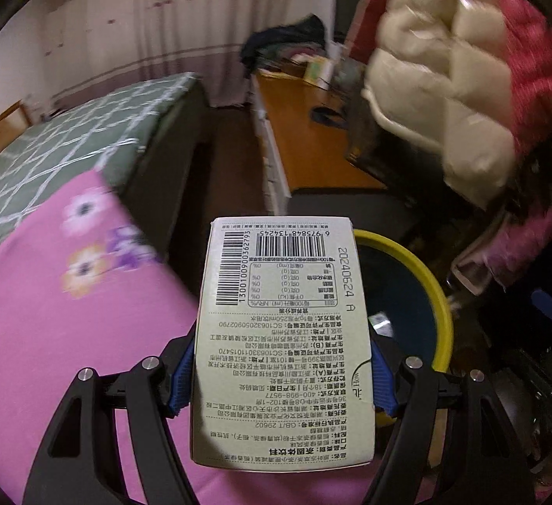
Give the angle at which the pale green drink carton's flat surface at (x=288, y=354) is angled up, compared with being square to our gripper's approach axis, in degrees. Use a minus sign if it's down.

45

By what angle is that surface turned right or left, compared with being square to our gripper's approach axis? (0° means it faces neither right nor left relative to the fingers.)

2 degrees left

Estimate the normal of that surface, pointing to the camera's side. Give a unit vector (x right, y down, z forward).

(-0.02, -0.51, -0.86)

